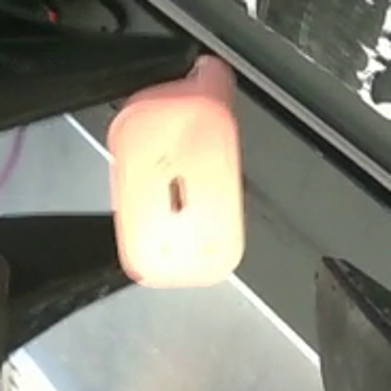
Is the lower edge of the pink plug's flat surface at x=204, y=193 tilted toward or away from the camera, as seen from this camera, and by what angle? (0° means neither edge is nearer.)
Away from the camera by 19°.
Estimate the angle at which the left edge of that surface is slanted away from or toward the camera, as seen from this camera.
Away from the camera by 3°.
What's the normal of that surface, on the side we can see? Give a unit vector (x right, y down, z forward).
x=-0.06, y=0.33, z=-0.94
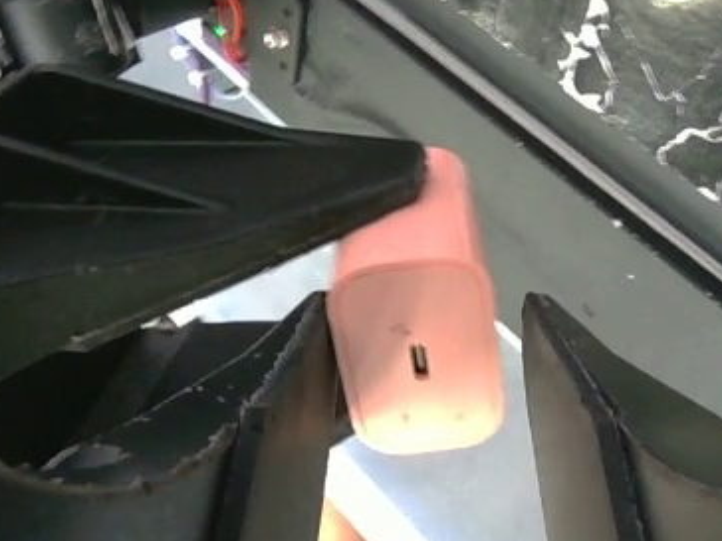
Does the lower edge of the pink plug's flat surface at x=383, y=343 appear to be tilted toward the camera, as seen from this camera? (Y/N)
N
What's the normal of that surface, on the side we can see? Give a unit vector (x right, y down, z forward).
x=-0.07, y=0.51, z=-0.86
